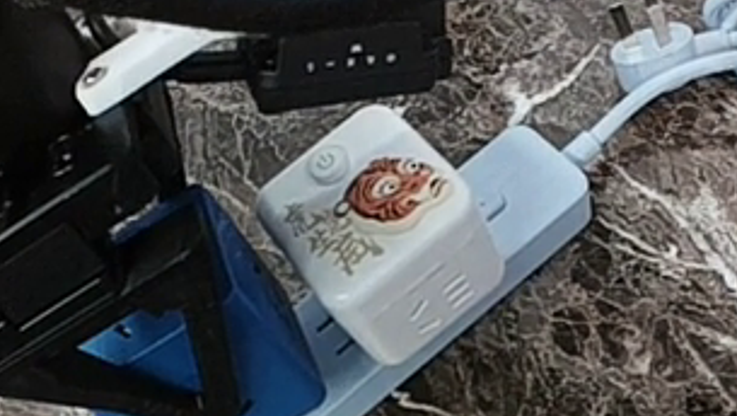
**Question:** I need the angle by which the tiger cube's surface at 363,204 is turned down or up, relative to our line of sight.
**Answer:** Up by 31°.

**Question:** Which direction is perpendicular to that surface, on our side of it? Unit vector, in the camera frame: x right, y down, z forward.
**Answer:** x=-0.31, y=-0.48, z=-0.82

